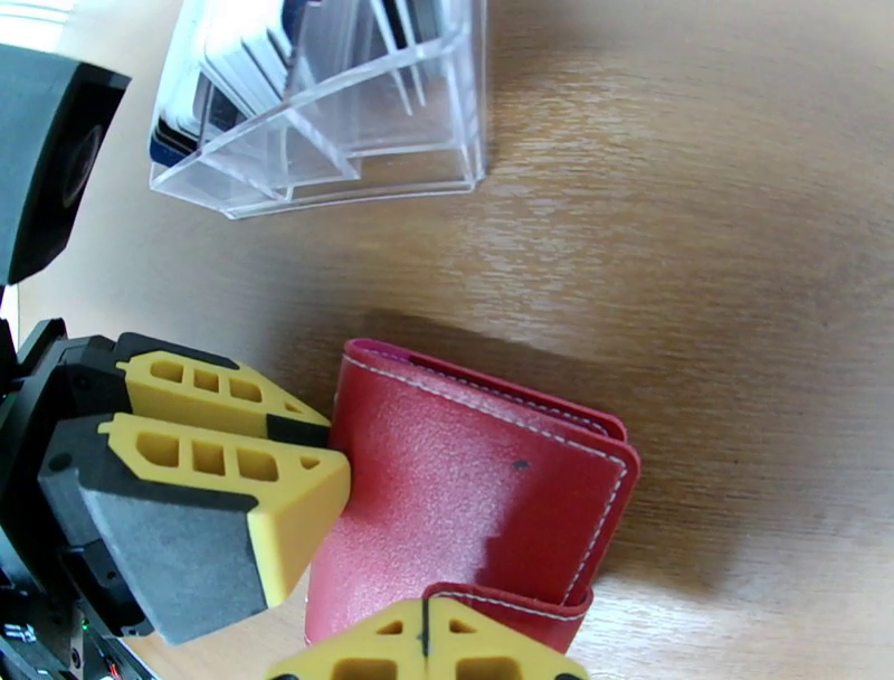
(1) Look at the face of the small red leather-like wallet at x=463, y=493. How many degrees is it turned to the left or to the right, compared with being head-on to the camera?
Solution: 24 degrees to the left.
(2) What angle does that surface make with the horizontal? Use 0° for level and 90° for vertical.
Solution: 2 degrees.
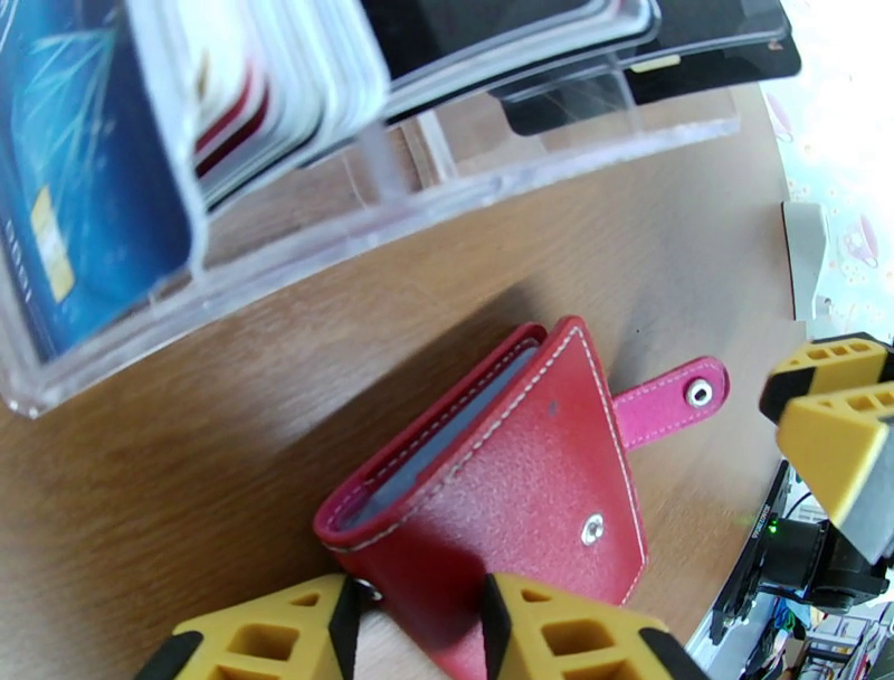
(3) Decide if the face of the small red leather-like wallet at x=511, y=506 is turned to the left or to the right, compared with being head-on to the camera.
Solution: To the right.
